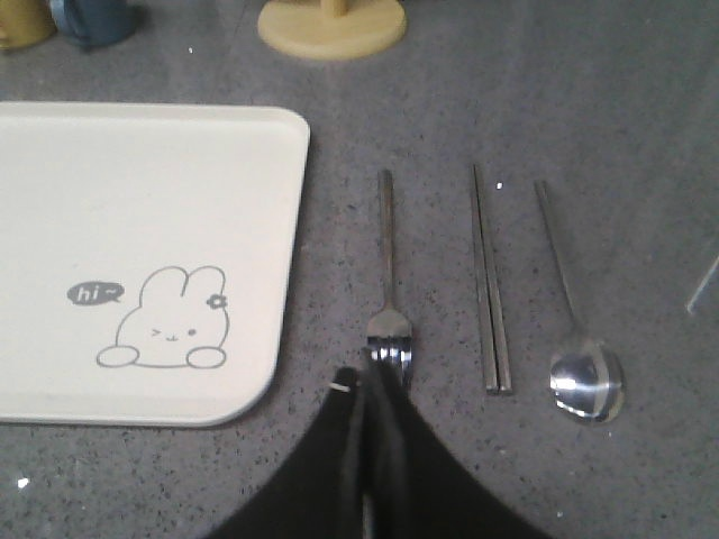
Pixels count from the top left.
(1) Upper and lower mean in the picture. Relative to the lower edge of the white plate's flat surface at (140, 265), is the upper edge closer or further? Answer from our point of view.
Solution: further
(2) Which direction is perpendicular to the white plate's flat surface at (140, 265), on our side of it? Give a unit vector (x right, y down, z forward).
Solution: [0.00, -0.65, -0.76]
